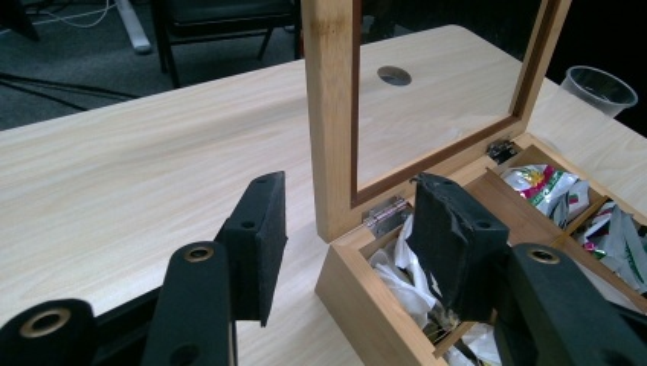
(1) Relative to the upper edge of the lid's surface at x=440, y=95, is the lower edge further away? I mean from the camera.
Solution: yes
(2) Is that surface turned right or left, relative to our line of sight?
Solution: right
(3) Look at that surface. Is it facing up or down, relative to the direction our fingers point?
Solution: down
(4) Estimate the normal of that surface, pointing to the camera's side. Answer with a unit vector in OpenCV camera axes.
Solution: x=0.58, y=0.42, z=-0.69
